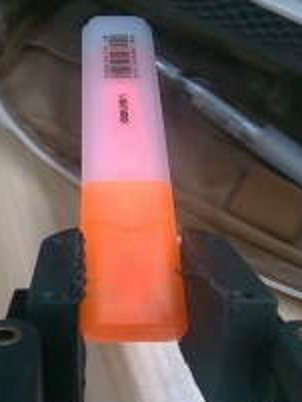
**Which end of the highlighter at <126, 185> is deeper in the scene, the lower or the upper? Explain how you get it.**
Ends: upper <110, 15>; lower <139, 342>
Axis, lower to upper (right, down, forward): (-0.10, -0.81, 0.58)
Result: upper

